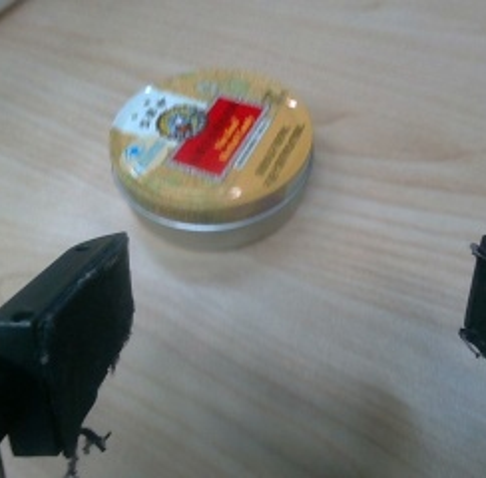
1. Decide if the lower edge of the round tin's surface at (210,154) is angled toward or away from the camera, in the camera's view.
toward
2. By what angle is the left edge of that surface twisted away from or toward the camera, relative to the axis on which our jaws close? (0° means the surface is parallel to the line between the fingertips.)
away by 1°
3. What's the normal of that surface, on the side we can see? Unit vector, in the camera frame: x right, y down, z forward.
(-0.04, -0.56, -0.83)
